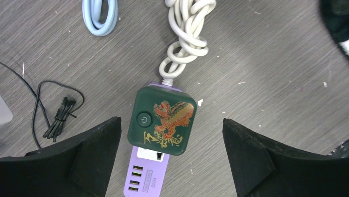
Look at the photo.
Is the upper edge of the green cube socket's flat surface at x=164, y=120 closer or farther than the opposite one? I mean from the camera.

Closer

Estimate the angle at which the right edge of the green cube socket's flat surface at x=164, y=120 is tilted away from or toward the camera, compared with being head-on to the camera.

Toward the camera by 4°

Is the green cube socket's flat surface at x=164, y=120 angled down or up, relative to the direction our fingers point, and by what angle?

Up by 44°

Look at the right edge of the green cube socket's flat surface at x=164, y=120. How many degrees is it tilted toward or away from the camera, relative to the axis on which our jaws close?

0°

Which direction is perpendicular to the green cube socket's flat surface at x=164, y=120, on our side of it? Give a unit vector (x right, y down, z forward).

x=-0.01, y=0.10, z=-1.00

